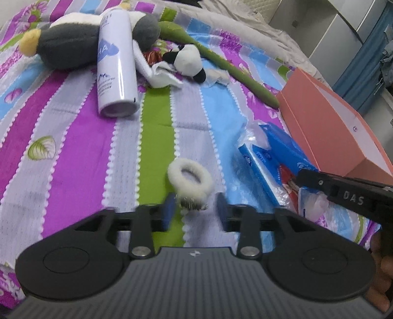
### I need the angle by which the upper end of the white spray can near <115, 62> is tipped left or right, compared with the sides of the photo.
Left by 1°

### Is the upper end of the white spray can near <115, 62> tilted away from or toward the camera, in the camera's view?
Away from the camera

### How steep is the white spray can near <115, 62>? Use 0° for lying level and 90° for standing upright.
26°

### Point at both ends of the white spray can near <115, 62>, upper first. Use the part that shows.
<117, 7> and <119, 117>

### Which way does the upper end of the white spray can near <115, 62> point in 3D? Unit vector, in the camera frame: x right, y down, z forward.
(-0.22, -0.97, 0.08)

